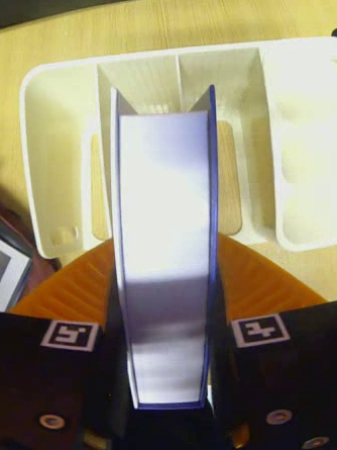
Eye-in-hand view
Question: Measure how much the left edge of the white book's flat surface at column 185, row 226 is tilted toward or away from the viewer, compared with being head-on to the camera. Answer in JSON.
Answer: {"direction": "toward", "degrees": 3}

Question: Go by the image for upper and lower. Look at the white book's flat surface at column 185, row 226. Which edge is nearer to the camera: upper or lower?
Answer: upper

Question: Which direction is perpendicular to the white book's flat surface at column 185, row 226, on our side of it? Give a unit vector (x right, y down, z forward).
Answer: [0.01, 0.16, -0.99]

